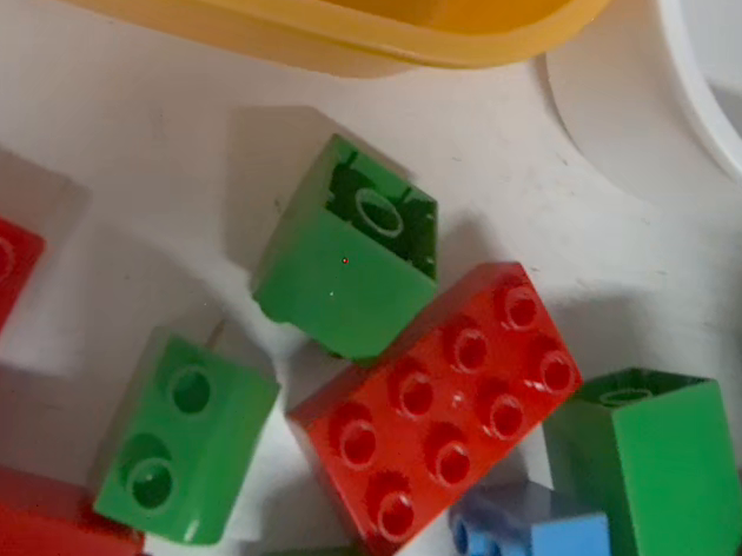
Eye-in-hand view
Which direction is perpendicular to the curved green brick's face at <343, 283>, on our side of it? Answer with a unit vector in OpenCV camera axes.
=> (-0.04, 0.59, -0.80)
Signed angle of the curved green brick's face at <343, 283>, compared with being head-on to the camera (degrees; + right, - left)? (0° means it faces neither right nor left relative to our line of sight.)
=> -5
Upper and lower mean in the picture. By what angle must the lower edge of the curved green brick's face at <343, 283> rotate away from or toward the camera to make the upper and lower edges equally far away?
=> turn it toward the camera by 37 degrees
